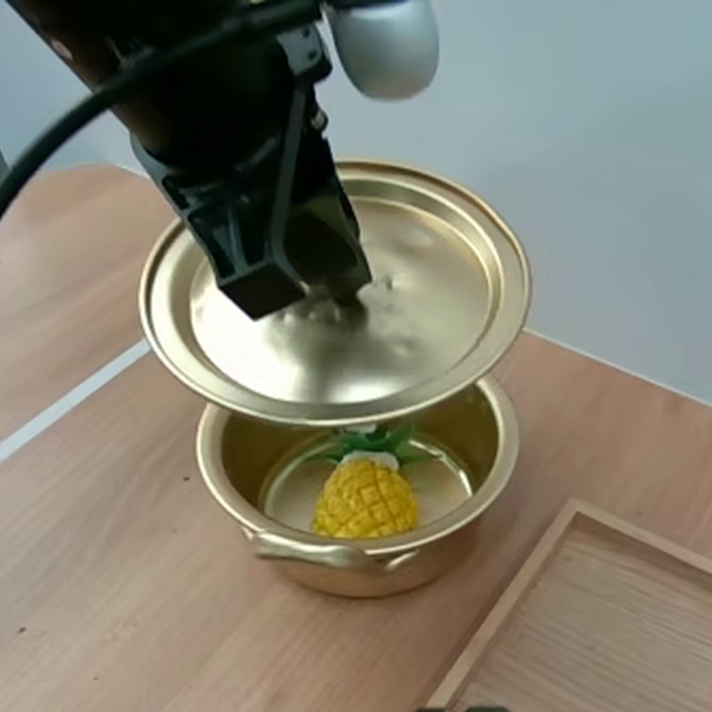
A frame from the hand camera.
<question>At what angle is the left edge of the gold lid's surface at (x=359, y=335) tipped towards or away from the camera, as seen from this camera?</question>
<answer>2° away.</answer>
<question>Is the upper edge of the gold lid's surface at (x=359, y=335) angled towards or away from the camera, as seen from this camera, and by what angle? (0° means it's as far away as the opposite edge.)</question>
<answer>40° away.</answer>
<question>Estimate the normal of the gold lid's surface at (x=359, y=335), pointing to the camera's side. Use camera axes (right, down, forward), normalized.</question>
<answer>x=-0.03, y=-0.63, z=-0.78</answer>
